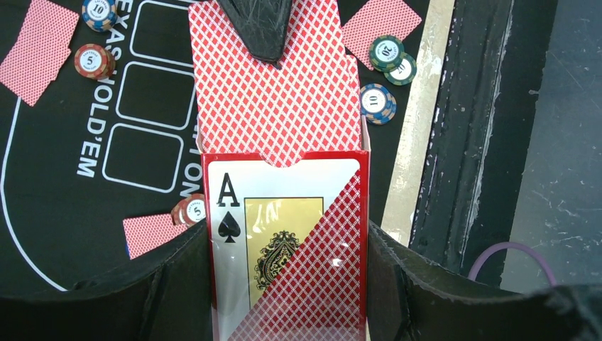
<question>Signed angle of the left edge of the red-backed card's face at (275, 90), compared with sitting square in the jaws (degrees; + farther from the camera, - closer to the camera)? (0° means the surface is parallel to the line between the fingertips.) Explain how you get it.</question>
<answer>Normal (right, down, forward): (-0.03, -0.03, -1.00)
Line between the fingertips: (1.00, 0.01, 0.00)
Result: 2</answer>
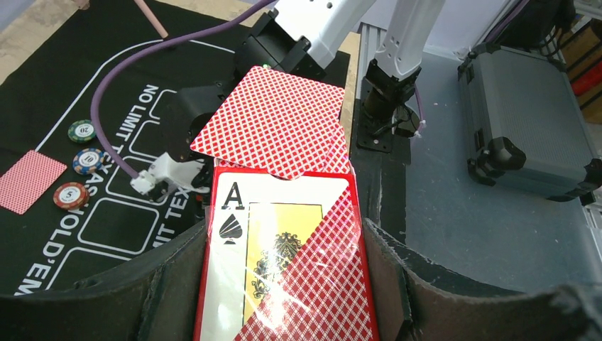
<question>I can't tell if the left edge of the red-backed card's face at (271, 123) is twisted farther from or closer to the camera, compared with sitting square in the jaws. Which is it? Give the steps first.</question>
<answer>Normal (right, down, forward): (0.16, -0.62, -0.77)
Line between the fingertips: (1.00, 0.01, 0.00)
Result: closer</answer>
